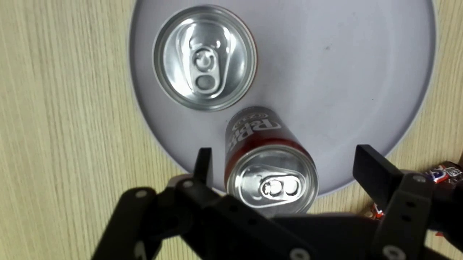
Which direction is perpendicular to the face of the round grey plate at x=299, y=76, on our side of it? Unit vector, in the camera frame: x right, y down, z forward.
x=0.04, y=0.24, z=-0.97

